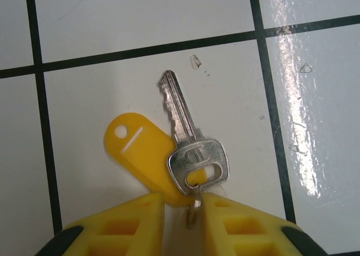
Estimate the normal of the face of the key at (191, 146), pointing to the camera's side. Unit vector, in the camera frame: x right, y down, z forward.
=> [0.03, -0.05, -1.00]
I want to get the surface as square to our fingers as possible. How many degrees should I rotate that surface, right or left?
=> turn it 2° left
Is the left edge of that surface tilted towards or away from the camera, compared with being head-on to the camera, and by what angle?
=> 5° towards
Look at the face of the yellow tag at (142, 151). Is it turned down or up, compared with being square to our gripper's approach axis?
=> up
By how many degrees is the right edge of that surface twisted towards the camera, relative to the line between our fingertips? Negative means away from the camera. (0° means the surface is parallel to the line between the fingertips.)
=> 1
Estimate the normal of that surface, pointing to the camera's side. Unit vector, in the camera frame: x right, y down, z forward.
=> [-0.02, -0.03, -1.00]
